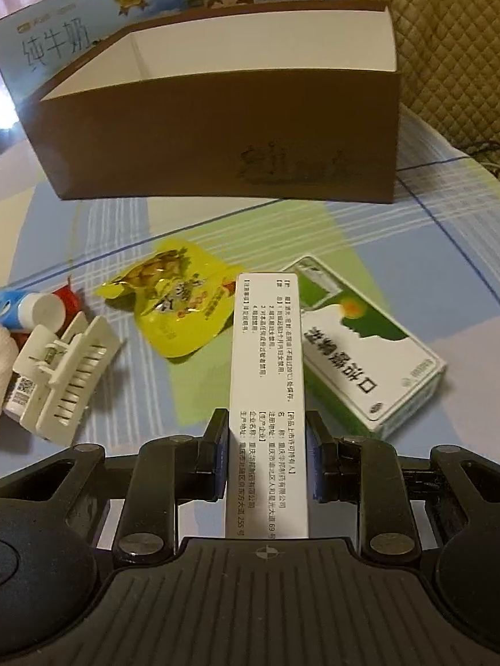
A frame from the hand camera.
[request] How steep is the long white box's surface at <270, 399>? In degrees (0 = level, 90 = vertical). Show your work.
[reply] Normal (right, down, forward): x=-0.07, y=-0.52, z=-0.85
Up: x=-0.16, y=-0.57, z=-0.80
Result: 7°
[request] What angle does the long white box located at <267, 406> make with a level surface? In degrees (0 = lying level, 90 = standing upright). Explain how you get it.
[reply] Ends: upper <267, 272>; lower <267, 538>
Axis, lower to upper (right, down, forward): x=0.02, y=-0.86, z=0.52
Up: x=-0.16, y=-0.57, z=-0.80
Result: 4°
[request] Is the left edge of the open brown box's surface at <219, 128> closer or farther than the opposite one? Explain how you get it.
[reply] Normal (right, down, forward): x=-0.23, y=0.83, z=-0.51
Result: farther
